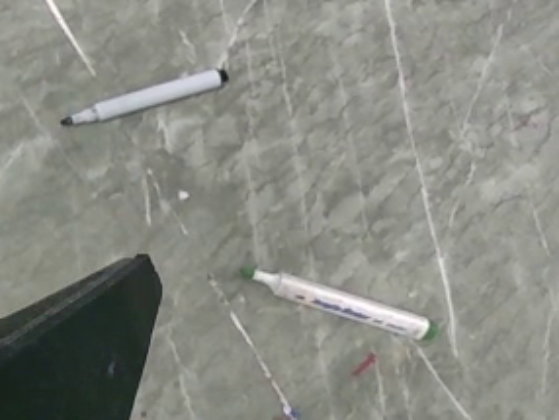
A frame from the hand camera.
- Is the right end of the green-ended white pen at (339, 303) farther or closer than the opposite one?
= Farther
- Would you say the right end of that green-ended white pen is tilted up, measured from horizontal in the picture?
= No
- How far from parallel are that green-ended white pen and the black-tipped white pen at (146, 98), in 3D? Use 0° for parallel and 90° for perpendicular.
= 40°
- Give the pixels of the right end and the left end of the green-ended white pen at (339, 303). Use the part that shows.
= (434, 332) and (243, 273)
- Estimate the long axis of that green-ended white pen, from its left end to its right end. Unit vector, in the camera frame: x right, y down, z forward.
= [0.93, 0.33, 0.16]
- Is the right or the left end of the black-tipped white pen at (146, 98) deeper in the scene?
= The right end
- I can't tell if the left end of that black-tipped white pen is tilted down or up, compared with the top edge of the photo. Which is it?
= Down
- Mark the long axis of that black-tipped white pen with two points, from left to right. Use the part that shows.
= (61, 123) and (227, 75)
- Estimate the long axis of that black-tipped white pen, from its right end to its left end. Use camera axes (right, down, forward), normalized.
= [-0.89, 0.35, -0.31]
